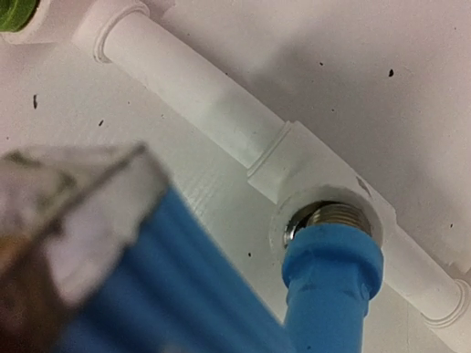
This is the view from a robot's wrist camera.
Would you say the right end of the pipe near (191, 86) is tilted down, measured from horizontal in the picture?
yes

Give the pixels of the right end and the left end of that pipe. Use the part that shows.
(268, 147) and (113, 27)

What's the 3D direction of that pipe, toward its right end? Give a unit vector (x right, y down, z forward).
[0.78, 0.62, 0.03]

